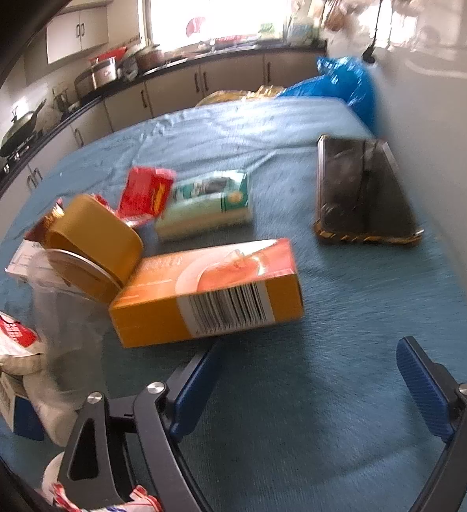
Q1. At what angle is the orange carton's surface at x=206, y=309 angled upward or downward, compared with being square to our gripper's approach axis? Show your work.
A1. Normal (right, down, forward): (-0.09, 0.16, -0.98)
Fingers: (0.30, -0.19, 0.93)
Result: 2 degrees up

